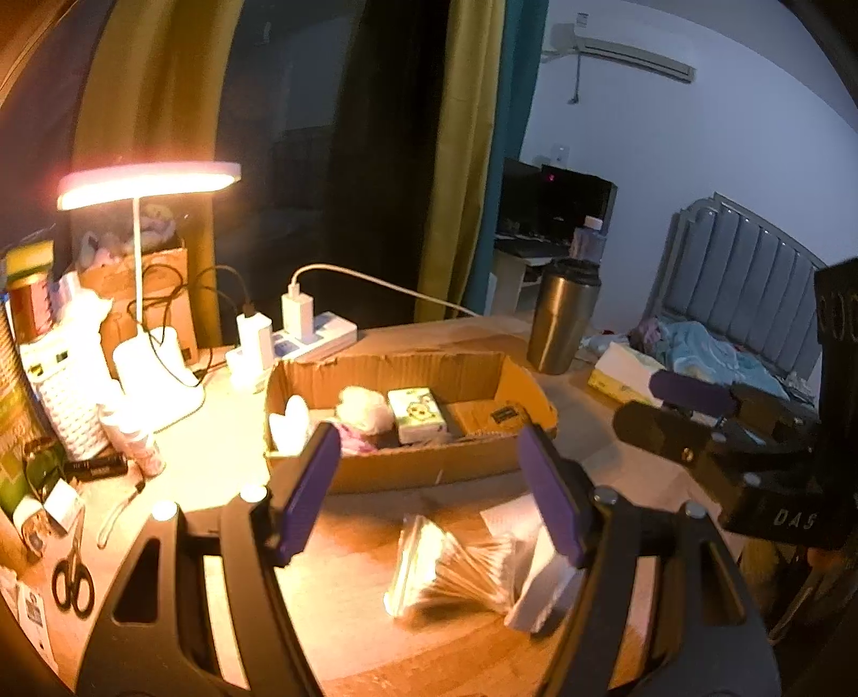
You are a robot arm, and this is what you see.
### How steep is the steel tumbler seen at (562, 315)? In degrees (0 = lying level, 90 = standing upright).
88°

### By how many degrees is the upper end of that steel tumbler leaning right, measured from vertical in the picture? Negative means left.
17

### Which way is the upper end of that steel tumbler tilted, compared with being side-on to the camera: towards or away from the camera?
towards the camera

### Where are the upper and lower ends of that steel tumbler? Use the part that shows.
(579, 257) and (543, 373)

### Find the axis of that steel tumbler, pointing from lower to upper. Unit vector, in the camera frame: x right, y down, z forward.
[0.11, -0.84, -0.53]

